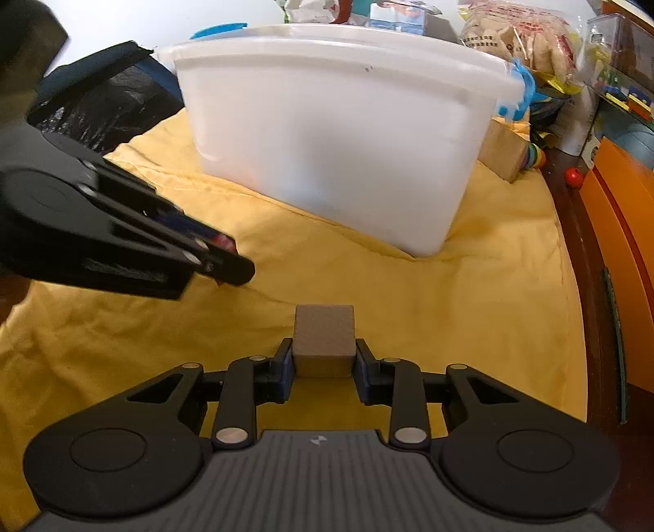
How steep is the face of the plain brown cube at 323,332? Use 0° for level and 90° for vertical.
5°.
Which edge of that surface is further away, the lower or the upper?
The upper edge.
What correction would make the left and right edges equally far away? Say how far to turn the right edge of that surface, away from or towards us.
Turn it away from us by 1°.
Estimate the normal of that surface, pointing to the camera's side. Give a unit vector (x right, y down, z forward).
x=-0.01, y=-0.71, z=-0.71
